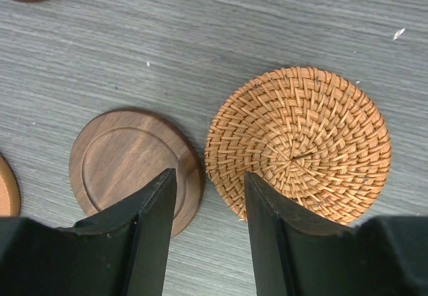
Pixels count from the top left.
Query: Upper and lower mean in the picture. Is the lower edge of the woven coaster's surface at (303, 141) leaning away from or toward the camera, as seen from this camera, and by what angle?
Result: 11 degrees away from the camera
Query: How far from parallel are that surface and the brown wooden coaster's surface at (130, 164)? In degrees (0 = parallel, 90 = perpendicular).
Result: 4 degrees
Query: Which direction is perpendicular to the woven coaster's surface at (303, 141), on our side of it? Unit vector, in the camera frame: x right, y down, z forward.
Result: (-0.17, 0.22, -0.96)
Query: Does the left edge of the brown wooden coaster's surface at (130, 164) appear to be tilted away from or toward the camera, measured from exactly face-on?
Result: Away from the camera
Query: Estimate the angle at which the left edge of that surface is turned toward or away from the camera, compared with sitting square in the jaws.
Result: 10 degrees away from the camera
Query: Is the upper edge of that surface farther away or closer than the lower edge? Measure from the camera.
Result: Closer
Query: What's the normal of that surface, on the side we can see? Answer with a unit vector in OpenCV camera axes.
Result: (-0.17, 0.28, -0.94)
